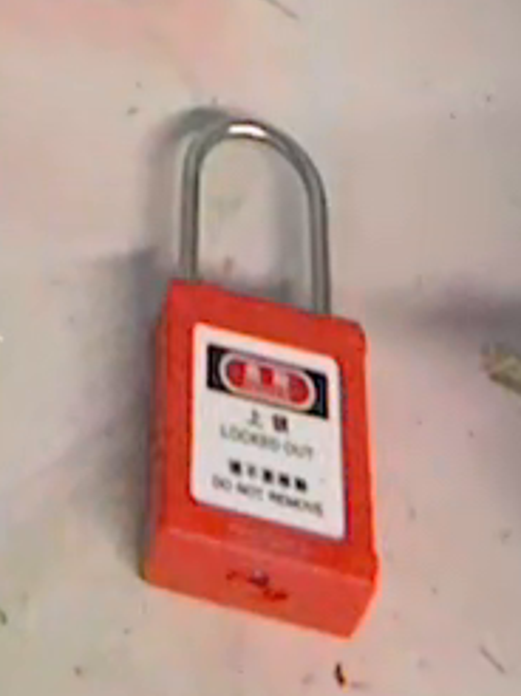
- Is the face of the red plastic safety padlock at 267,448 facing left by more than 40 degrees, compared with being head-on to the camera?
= no
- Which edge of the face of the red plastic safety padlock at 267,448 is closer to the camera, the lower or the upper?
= lower
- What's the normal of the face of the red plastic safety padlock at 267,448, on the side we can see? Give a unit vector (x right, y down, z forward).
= (0.24, -0.46, -0.86)
